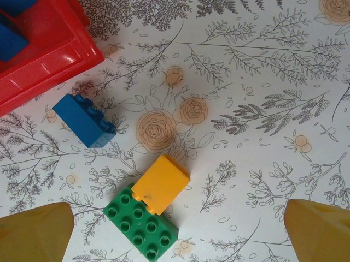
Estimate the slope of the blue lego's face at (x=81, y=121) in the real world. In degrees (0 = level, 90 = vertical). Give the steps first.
Normal (right, down, forward): (-0.07, -0.05, -1.00)
Up: (-0.07, -0.06, -1.00)
Result: 1°
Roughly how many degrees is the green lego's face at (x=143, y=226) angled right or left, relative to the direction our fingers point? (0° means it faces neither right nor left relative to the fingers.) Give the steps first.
Normal (right, down, forward): (-0.06, -0.10, -0.99)
Fingers: (0.00, -0.42, 0.91)
Result: 3° left
